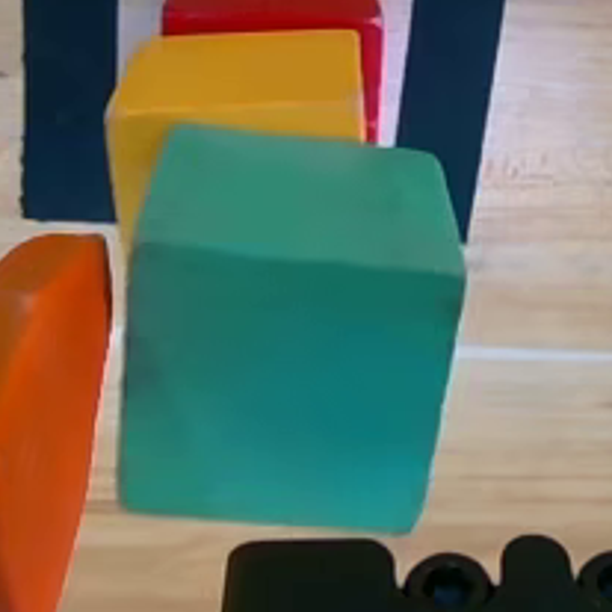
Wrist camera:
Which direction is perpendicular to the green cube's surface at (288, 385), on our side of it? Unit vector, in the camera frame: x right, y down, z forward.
[0.00, 0.44, -0.90]
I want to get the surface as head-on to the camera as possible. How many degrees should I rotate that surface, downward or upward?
turn it 30 degrees up
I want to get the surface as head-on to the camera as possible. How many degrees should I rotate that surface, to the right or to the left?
turn it 1 degree right
